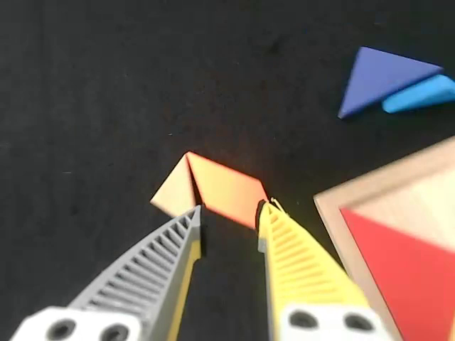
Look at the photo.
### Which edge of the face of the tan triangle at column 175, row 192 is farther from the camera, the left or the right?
the left edge

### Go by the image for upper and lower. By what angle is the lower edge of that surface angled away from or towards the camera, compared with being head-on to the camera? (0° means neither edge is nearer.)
towards the camera by 7 degrees

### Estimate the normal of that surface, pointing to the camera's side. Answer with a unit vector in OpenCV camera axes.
[-0.12, -0.19, -0.98]

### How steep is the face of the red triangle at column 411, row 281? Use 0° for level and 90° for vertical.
3 degrees

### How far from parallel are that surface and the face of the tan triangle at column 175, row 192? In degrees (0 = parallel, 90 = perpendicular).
5 degrees

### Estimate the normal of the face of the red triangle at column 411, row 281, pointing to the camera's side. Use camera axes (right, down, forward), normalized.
[-0.05, -0.26, -0.97]

